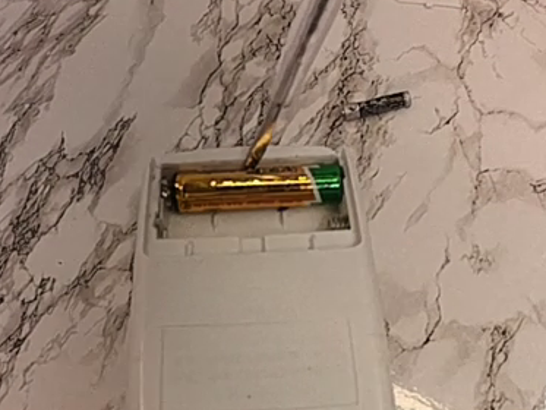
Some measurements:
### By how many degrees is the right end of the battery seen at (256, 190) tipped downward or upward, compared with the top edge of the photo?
Upward by 3 deg.

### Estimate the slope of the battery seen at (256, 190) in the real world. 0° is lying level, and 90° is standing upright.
8 deg.

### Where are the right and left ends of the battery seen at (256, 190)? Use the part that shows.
(344, 185) and (169, 195)

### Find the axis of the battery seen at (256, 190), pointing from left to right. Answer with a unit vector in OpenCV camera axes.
(1.00, -0.06, 0.01)

